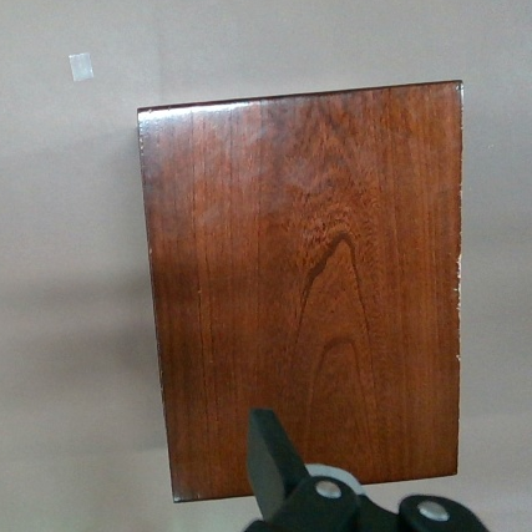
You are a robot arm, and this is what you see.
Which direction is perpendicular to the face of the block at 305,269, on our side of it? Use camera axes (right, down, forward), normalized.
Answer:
(0.27, 0.21, -0.94)
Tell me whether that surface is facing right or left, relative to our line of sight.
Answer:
Right.
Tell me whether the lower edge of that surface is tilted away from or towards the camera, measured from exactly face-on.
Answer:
Away.
